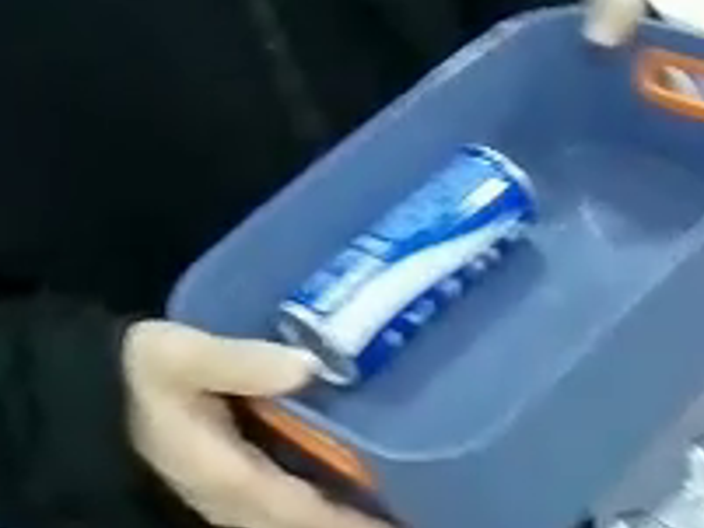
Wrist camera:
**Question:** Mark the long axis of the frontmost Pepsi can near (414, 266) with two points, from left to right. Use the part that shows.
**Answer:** (310, 363) and (522, 172)

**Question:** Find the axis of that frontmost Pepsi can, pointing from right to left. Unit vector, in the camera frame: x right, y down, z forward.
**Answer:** [-0.70, 0.63, -0.34]

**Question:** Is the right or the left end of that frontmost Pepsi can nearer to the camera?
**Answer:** Left.

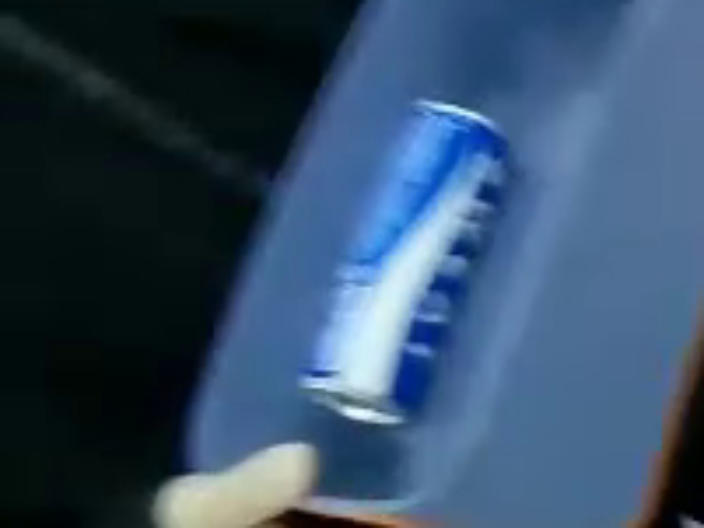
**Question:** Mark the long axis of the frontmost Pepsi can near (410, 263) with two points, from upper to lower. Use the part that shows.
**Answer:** (468, 110) and (360, 420)

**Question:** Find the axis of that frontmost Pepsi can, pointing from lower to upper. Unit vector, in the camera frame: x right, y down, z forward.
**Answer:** [0.30, -0.91, 0.28]

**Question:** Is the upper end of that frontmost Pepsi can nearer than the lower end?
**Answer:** Nope.

